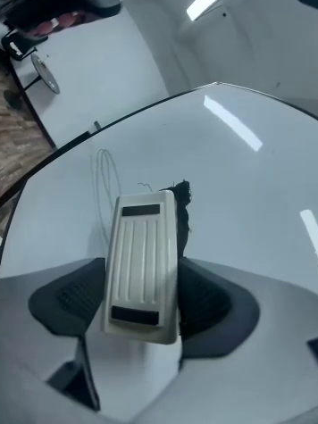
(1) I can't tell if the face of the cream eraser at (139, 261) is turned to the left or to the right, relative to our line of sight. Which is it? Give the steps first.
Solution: Normal (right, down, forward): (-0.08, -0.40, -0.91)
Result: Left
